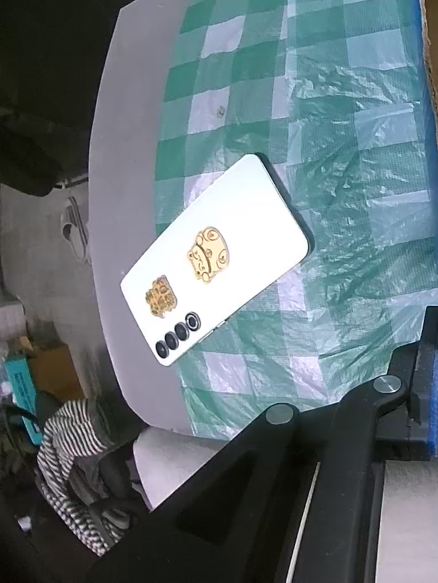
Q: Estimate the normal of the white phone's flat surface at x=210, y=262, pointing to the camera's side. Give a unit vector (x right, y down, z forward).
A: [-0.52, 0.16, -0.84]
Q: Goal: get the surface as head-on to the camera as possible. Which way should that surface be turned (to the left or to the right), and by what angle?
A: turn it right by 33 deg
